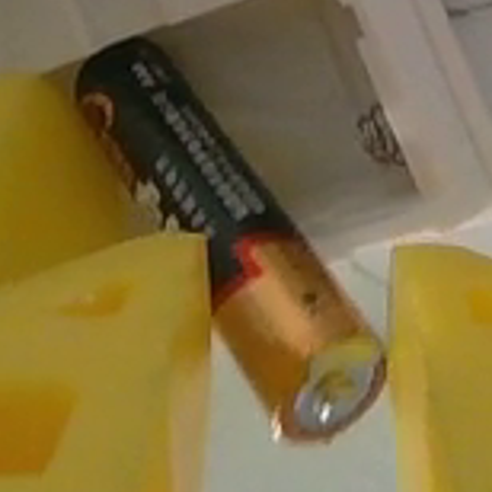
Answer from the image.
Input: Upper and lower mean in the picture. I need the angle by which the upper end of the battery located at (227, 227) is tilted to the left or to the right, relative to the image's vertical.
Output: to the left by 34°
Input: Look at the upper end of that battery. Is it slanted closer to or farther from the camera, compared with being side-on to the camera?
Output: farther from the camera
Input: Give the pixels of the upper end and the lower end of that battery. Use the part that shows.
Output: (107, 48) and (356, 419)
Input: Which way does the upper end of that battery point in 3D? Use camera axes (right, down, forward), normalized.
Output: (-0.54, -0.76, 0.36)
